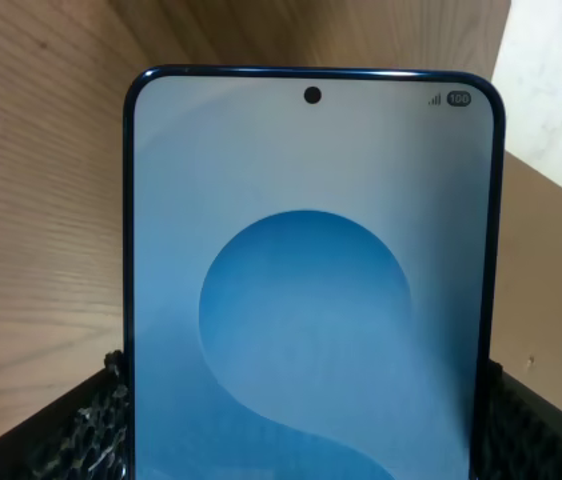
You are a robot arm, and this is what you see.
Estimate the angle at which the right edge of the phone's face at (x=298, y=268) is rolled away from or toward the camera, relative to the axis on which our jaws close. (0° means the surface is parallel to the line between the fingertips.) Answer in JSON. {"direction": "away", "degrees": 1}
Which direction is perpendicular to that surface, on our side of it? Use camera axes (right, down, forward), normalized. (-0.04, 0.06, -1.00)
